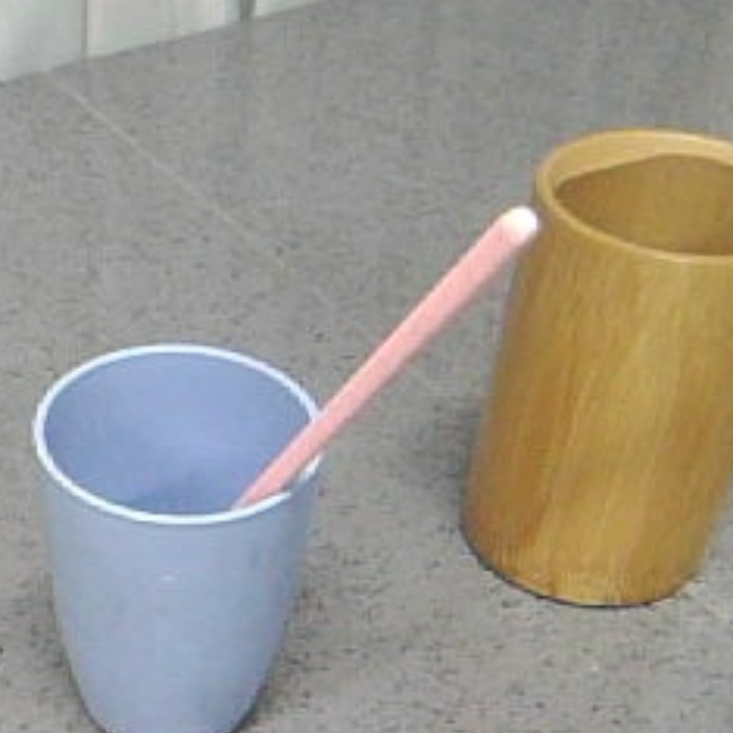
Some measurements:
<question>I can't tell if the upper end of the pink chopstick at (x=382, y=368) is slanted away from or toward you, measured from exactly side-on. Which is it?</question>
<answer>Toward me</answer>
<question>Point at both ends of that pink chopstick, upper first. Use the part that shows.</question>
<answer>(x=532, y=211) and (x=243, y=514)</answer>
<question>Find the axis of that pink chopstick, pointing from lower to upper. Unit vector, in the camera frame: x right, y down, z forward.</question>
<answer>x=0.58, y=-0.62, z=-0.53</answer>
